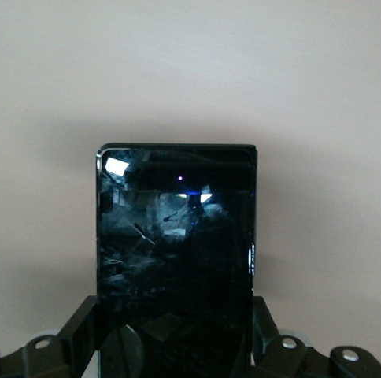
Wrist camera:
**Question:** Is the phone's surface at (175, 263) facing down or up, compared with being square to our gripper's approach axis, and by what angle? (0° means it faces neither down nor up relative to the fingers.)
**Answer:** Up by 2 degrees.

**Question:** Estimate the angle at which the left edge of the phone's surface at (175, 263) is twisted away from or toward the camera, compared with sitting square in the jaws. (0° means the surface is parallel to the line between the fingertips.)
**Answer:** Toward by 2 degrees.

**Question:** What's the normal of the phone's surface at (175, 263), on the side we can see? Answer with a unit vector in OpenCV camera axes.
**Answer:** [0.02, 0.04, -1.00]

